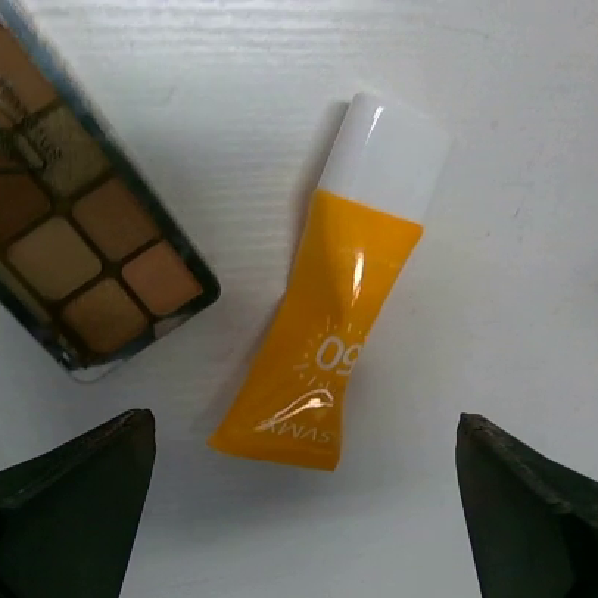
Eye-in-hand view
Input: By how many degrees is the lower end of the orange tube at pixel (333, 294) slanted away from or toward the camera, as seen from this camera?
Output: 10° away.
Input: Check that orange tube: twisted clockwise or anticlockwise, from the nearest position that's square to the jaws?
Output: Clockwise.
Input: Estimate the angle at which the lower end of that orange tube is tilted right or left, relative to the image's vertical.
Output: 22° left.
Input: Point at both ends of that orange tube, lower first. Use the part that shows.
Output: (264, 468) and (406, 108)
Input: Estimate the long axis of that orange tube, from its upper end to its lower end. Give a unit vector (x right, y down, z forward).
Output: (-0.35, 0.92, 0.19)
